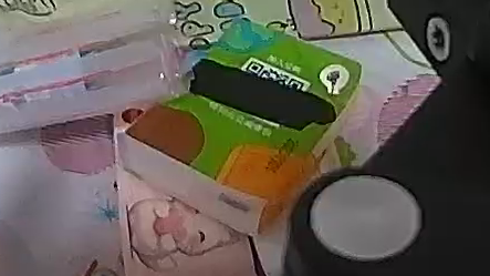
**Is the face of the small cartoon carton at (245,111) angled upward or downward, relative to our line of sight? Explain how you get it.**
Normal (right, down, forward): [0.06, -0.62, -0.79]
Result: up

